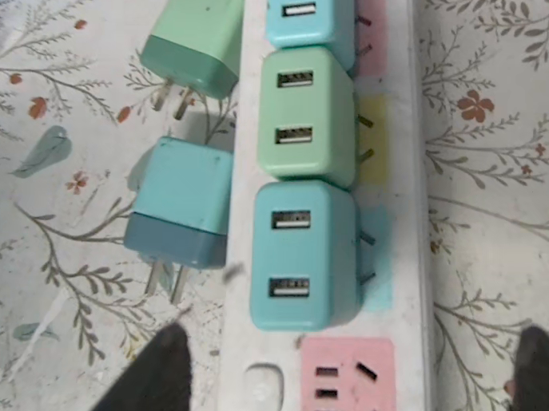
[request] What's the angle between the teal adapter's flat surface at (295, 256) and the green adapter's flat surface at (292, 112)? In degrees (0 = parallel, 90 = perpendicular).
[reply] 2 degrees
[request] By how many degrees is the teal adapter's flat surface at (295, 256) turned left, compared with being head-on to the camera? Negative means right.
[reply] 17
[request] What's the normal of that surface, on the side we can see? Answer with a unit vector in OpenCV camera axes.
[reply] (-0.33, -0.11, -0.94)
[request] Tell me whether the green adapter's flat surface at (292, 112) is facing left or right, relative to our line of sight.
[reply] Left
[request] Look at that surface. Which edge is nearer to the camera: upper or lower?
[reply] Lower
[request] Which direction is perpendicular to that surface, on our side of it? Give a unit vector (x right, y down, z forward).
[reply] (-0.35, -0.13, -0.93)
